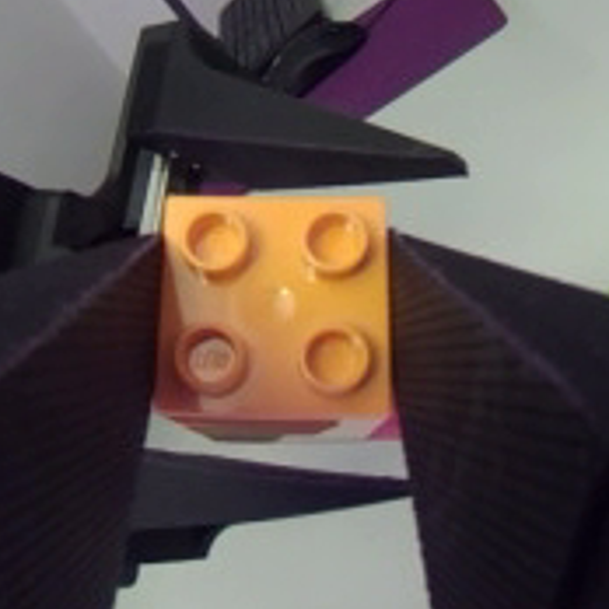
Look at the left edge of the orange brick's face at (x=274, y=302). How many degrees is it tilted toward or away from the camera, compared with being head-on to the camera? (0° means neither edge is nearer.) 0 deg
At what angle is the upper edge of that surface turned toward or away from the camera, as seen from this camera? 2 deg toward
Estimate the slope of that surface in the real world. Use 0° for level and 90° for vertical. 62 deg
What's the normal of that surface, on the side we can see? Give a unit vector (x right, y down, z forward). (0.03, 0.04, -1.00)
